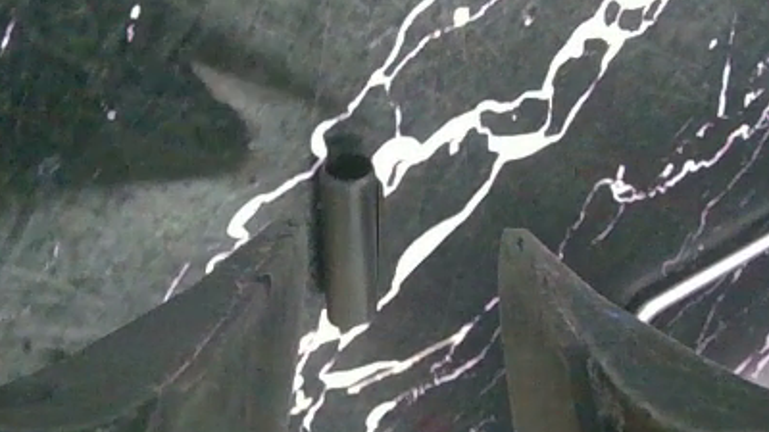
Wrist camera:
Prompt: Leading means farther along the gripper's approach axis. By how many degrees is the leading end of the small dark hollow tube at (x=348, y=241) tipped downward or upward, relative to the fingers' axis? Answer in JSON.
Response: {"direction": "up", "degrees": 75}

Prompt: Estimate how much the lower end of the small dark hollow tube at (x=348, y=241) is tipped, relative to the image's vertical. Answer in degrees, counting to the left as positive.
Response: -3

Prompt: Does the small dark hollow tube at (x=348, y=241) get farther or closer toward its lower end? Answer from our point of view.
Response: Farther

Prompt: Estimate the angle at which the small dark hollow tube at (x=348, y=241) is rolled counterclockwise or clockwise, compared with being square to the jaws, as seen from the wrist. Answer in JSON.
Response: {"direction": "none", "degrees": 0}

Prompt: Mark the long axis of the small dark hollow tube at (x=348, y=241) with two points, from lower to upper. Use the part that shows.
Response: (x=352, y=328) and (x=344, y=155)

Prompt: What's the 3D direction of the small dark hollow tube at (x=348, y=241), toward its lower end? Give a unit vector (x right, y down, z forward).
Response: [0.01, 0.76, 0.65]

